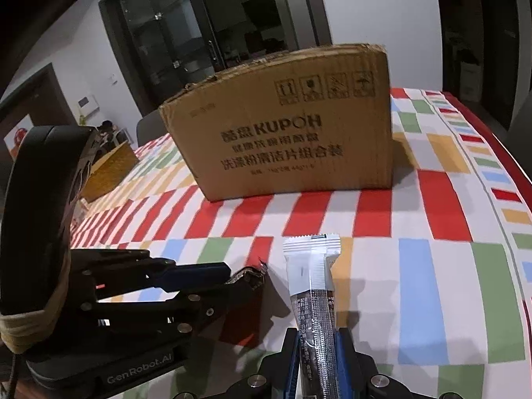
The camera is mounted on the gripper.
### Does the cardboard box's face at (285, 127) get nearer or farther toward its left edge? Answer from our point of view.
farther

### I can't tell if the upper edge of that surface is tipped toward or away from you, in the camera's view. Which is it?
toward me

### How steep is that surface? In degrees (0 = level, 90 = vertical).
88°

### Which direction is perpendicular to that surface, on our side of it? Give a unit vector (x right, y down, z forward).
x=-0.26, y=0.67, z=-0.69

